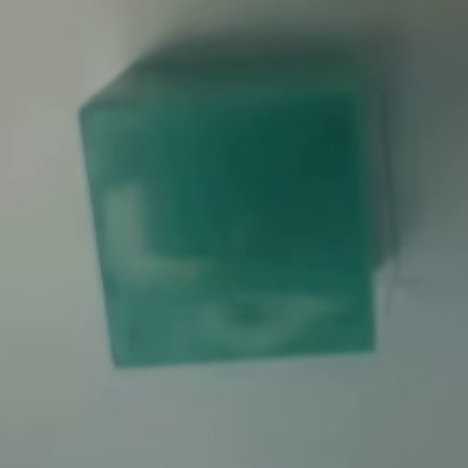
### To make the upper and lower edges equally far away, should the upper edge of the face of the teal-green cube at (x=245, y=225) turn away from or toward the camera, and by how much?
Turn it 13° away from the camera

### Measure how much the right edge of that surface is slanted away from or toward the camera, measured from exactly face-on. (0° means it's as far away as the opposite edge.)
2° toward

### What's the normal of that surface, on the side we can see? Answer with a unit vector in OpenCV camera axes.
(-0.05, 0.22, -0.97)

